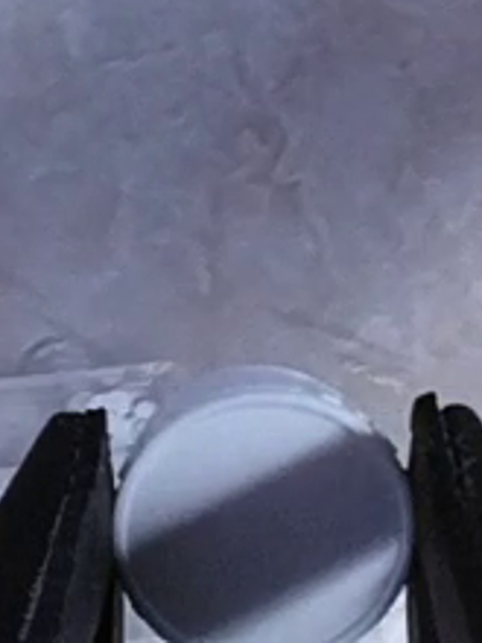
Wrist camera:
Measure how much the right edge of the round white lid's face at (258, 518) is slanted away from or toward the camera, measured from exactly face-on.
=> 3 degrees away
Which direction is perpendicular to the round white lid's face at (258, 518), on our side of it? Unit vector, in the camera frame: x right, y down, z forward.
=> [0.03, -0.01, -1.00]
